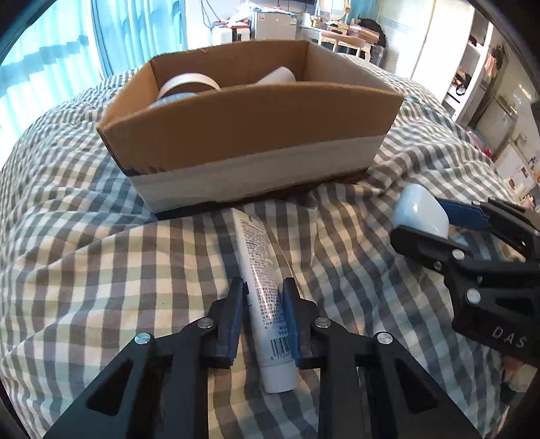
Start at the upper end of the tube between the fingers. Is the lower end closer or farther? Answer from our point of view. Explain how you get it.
Ends: lower (281, 392); upper (247, 206)
Axis, upper to lower (right, down, forward): [0.19, 0.79, -0.58]
Result: Closer.
